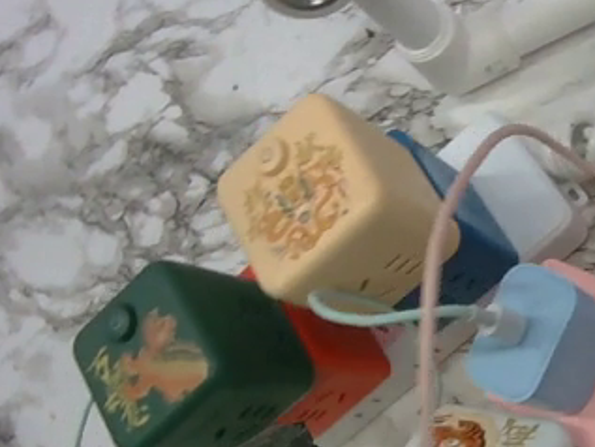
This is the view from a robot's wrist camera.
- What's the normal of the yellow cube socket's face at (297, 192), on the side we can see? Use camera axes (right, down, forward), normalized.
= [-0.62, -0.27, -0.73]
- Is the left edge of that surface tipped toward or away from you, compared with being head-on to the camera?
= Away
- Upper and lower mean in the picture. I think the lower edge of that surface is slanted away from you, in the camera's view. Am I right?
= No
